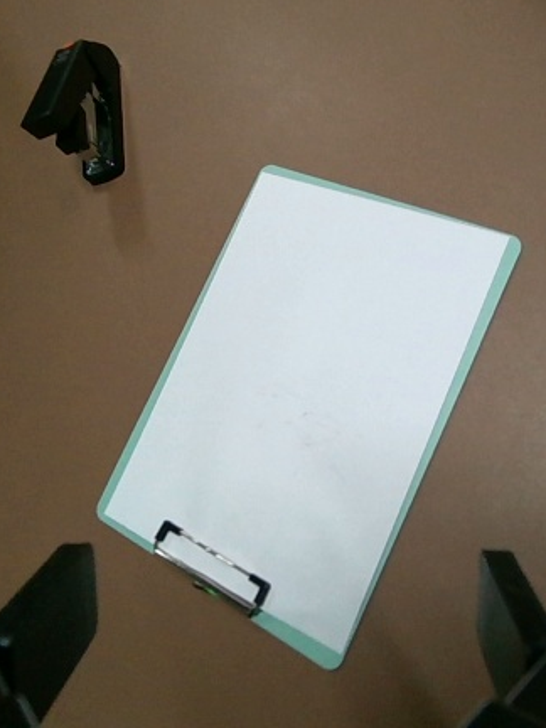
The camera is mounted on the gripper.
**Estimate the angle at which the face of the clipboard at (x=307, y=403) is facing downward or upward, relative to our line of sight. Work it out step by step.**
Normal (right, down, forward): [-0.43, -0.23, -0.88]
Result: 11 degrees up

